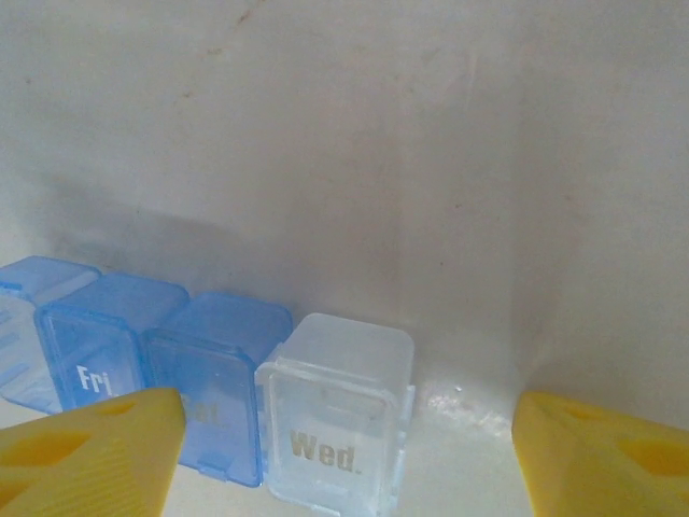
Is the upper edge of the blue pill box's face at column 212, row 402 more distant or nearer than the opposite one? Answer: nearer
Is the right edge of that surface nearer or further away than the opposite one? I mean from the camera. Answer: nearer
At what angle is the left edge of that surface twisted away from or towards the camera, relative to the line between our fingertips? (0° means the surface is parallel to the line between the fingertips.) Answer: 15° away
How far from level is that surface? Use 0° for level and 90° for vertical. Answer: 3°
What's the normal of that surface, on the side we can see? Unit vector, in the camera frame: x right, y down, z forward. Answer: [-0.27, 0.30, -0.91]
